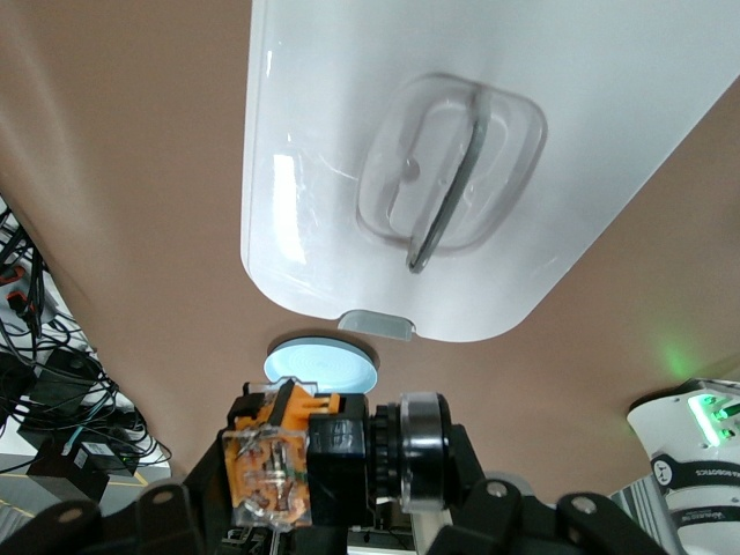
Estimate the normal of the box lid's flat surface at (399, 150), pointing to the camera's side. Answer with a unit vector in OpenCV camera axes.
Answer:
(-0.04, 0.74, -0.67)
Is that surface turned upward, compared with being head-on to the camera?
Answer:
No.
